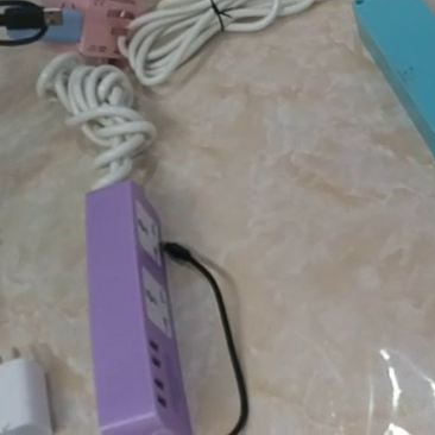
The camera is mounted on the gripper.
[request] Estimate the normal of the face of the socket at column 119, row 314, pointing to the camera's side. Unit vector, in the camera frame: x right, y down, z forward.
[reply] x=-0.32, y=-0.53, z=-0.79
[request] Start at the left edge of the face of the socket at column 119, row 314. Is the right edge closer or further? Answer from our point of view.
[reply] Closer
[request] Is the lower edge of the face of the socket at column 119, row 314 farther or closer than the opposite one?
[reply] Closer
